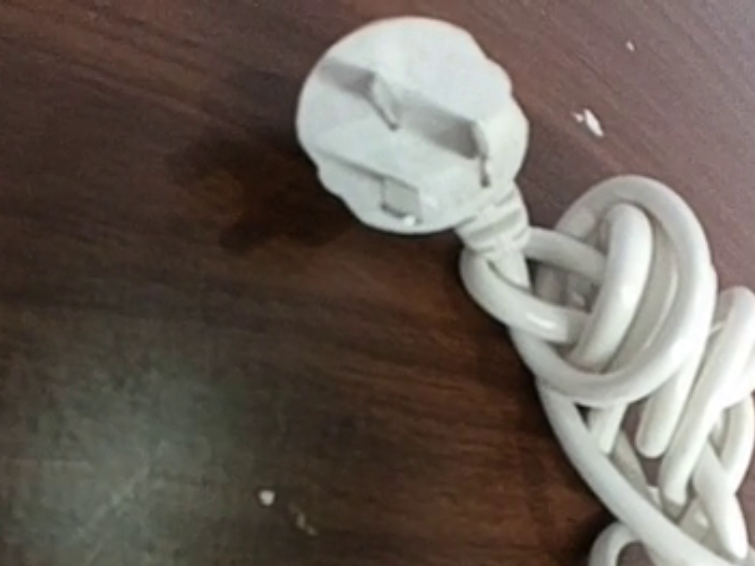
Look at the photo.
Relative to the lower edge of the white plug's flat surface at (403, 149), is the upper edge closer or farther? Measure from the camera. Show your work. Normal (right, down, forward): (0.04, 0.43, -0.90)
Result: closer
